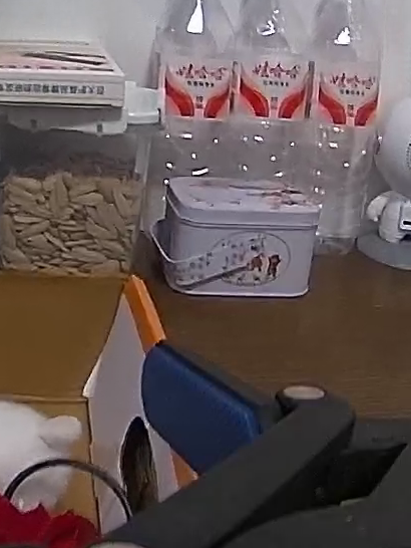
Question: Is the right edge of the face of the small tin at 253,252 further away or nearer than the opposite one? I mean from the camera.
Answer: further away

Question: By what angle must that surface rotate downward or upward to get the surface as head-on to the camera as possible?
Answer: turn it 18° upward

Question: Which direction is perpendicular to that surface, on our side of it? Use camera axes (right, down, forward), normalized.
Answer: x=0.26, y=0.31, z=-0.91

